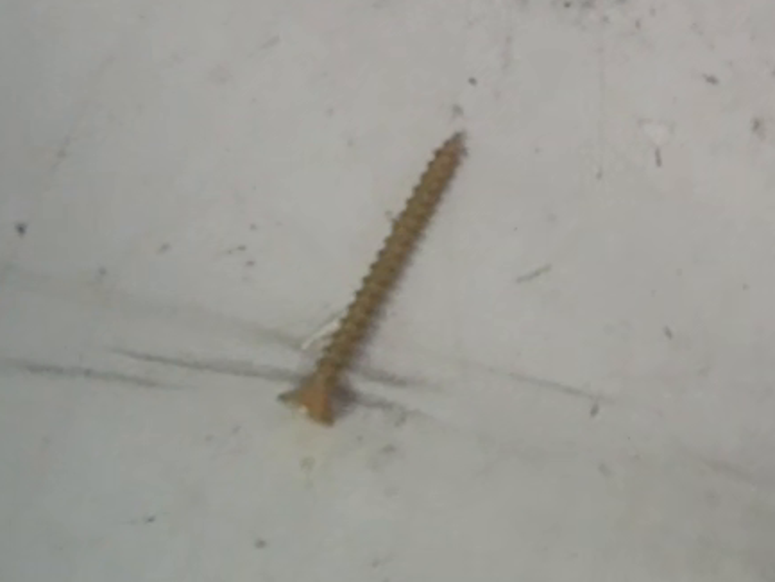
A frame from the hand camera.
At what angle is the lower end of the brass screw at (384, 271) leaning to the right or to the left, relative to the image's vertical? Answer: to the left by 29 degrees
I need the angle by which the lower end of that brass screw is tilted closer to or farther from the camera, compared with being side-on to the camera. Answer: closer to the camera by 9 degrees
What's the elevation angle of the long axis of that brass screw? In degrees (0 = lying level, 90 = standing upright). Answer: 4 degrees
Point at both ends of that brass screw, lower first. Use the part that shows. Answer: (303, 416) and (460, 135)
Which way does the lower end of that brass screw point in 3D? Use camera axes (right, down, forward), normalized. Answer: [-0.49, 0.86, -0.14]
